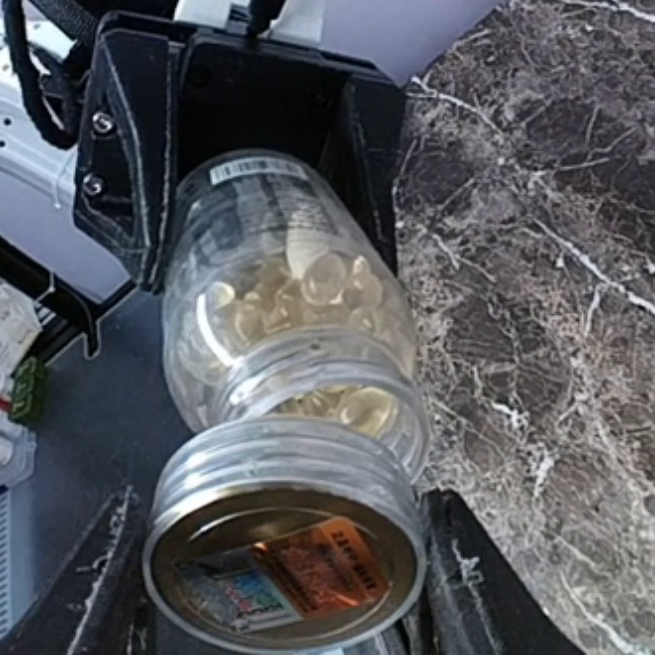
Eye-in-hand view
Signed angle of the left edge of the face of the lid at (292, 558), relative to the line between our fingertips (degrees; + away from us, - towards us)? 1
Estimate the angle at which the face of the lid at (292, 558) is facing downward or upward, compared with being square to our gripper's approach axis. 15° up
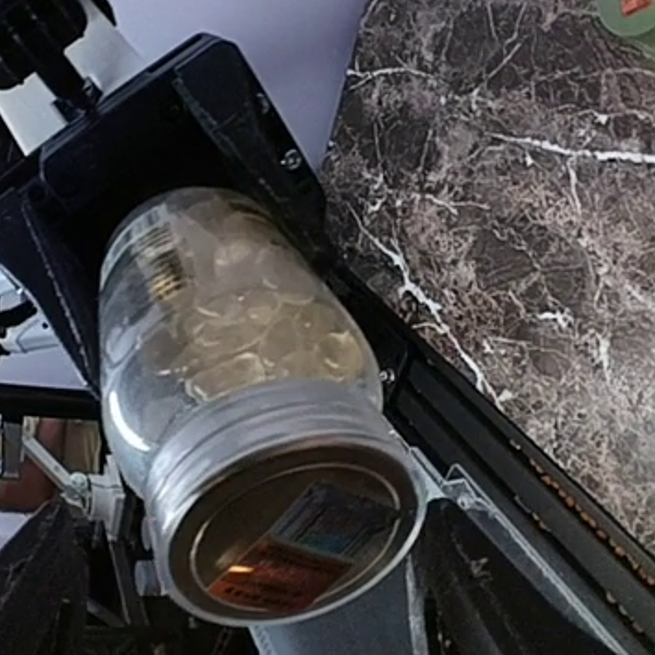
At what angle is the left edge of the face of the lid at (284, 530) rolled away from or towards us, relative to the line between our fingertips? 12° towards
